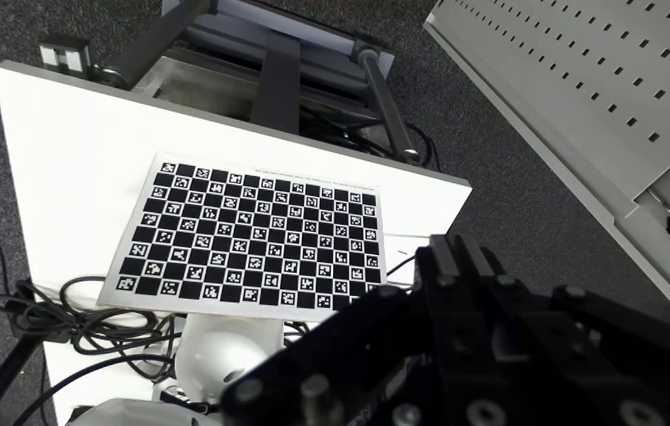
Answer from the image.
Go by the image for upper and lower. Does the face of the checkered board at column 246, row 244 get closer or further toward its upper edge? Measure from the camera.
Further.
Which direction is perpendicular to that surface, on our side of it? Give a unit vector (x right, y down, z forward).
(0.22, -0.60, -0.77)
